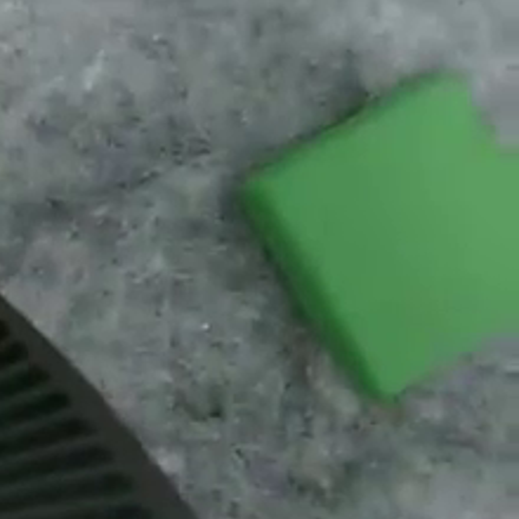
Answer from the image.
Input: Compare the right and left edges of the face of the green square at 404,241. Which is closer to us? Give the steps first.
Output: Normal (right, down, forward): x=0.43, y=0.05, z=-0.90
Result: left
